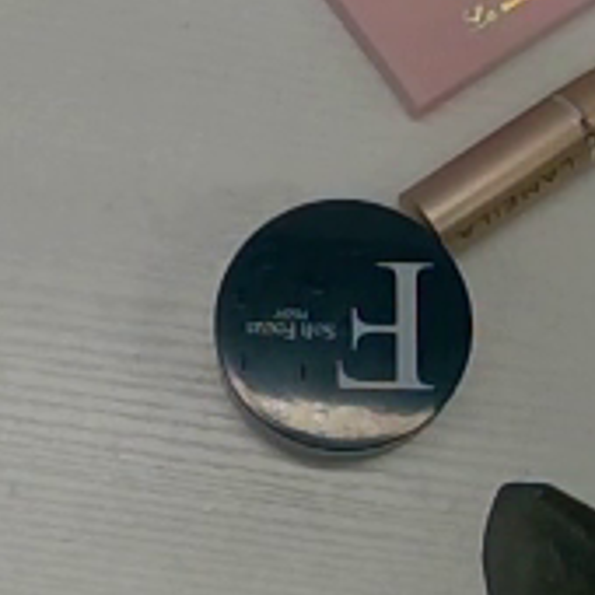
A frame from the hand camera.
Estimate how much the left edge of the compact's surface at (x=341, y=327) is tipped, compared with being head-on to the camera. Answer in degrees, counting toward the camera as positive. 5
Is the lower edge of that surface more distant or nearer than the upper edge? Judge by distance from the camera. nearer
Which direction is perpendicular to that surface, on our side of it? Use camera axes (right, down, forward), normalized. x=0.05, y=-0.19, z=-0.98
